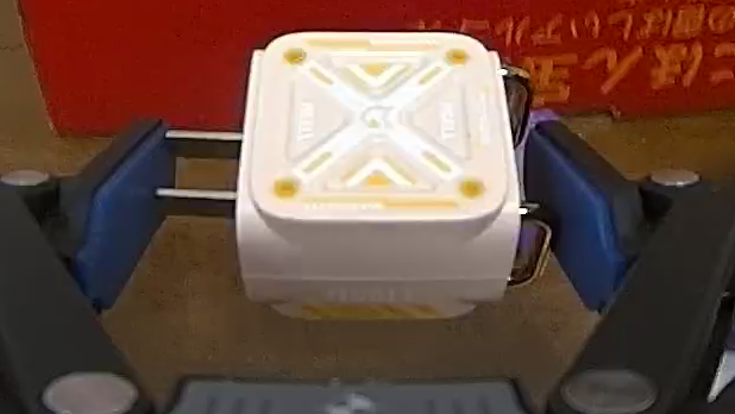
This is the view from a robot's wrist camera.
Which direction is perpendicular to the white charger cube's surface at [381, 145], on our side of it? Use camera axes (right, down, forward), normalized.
(0.00, -0.57, -0.82)
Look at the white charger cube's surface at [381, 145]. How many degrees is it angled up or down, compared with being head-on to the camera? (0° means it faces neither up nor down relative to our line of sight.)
39 degrees up.
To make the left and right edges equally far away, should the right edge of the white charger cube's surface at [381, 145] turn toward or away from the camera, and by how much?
0 degrees.
